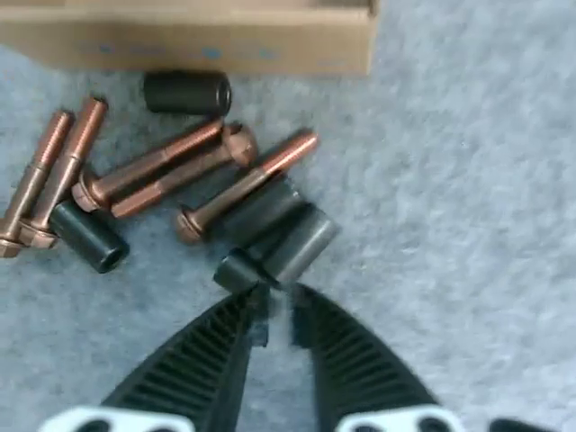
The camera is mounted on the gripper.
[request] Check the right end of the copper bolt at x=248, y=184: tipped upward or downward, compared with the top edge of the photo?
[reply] Up.
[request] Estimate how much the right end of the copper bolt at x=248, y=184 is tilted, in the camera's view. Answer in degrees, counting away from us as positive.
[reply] -4
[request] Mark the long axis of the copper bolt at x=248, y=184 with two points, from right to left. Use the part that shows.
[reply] x=316, y=134 and x=178, y=234
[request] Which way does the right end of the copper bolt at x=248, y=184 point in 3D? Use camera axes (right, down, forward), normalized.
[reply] (0.81, -0.58, -0.04)
